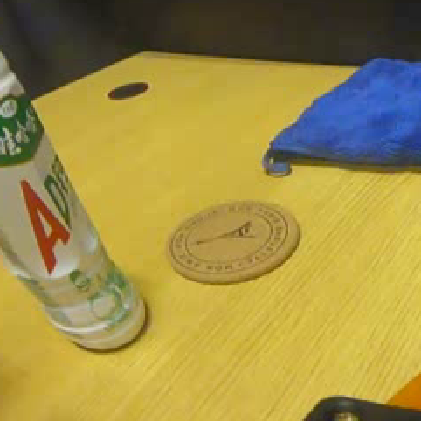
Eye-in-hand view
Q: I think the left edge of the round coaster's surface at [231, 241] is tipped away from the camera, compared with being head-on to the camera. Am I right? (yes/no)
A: yes
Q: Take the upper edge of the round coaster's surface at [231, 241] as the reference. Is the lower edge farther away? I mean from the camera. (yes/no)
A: no
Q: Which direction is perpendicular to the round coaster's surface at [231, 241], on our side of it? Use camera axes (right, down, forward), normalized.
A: (-0.32, -0.81, -0.49)
